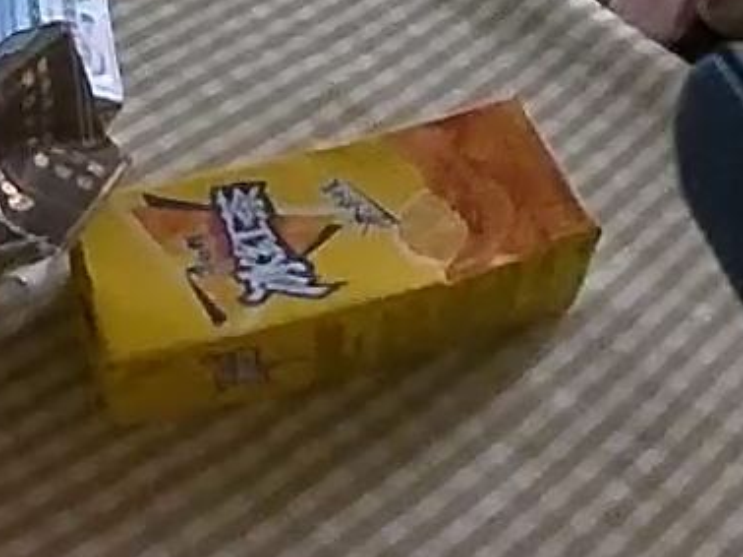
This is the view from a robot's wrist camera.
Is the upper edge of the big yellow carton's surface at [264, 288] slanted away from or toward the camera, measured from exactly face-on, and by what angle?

34° away from the camera

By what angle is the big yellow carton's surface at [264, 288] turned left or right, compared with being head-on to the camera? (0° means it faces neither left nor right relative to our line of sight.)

1° right

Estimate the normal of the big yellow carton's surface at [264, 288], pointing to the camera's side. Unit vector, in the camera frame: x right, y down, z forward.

(0.08, -0.57, -0.82)

